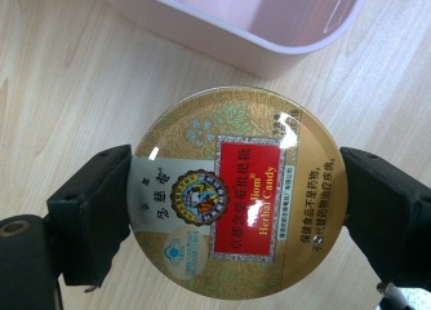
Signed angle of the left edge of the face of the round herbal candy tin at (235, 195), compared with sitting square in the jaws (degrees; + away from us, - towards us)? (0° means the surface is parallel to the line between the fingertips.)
3

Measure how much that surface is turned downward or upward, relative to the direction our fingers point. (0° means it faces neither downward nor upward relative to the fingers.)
upward by 9°

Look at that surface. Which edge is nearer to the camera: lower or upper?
the upper edge

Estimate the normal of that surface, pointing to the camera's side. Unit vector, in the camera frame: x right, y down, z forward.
x=-0.02, y=0.15, z=-0.99

